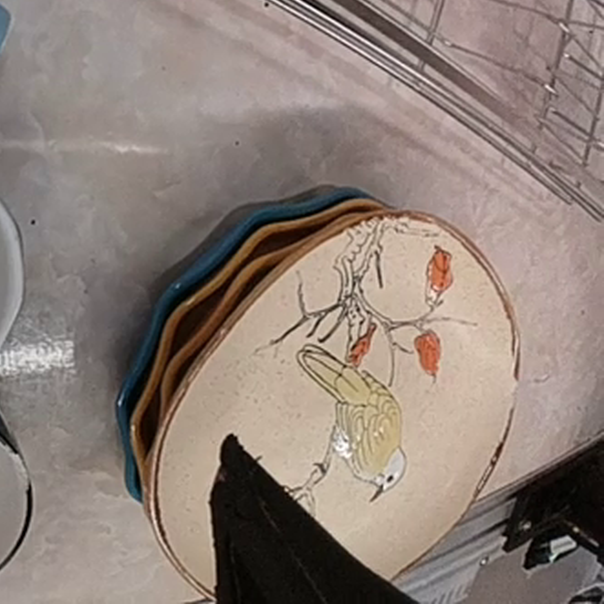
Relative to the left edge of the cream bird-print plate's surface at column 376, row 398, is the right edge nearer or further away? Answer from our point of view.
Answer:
further away
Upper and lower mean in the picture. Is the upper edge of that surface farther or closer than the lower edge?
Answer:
closer
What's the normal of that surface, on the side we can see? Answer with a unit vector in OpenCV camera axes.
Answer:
x=0.49, y=0.23, z=-0.84
